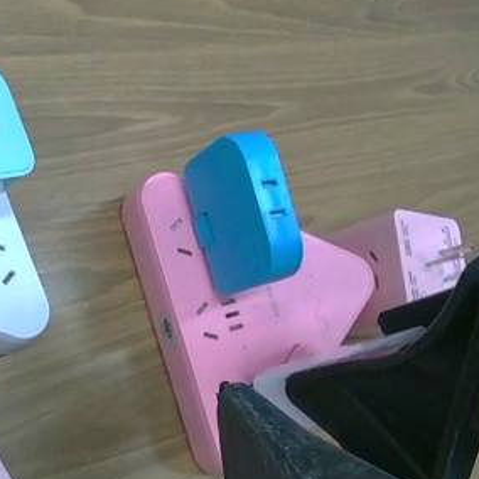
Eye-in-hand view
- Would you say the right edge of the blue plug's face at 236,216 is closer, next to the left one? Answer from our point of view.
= yes
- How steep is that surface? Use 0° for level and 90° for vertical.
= 82°
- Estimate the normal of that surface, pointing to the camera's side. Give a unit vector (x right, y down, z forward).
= (-0.83, 0.13, -0.55)
